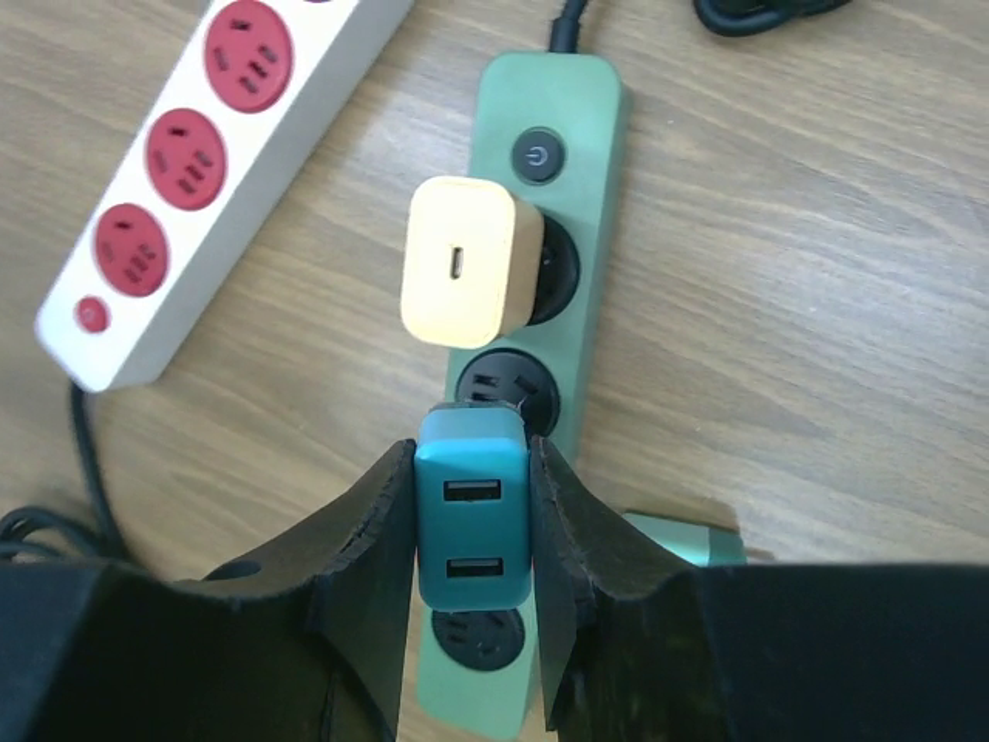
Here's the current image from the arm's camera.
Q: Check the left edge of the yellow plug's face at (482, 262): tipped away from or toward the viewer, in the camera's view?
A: away
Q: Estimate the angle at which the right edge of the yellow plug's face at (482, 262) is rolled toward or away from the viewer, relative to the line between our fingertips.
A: 13° toward
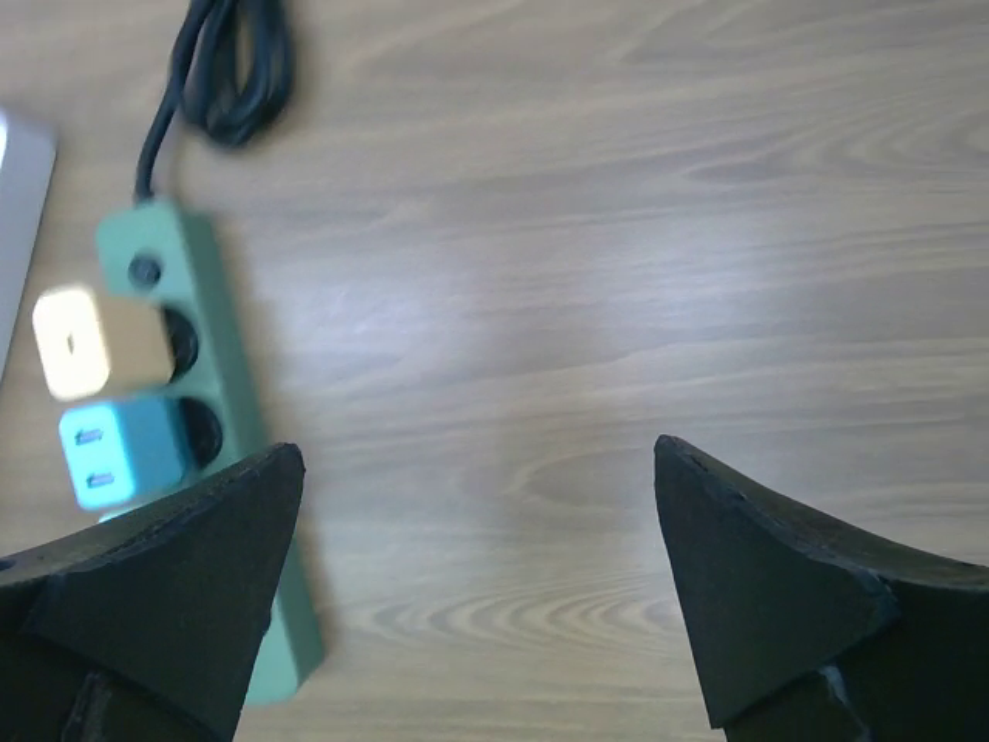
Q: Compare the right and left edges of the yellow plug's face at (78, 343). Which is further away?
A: left
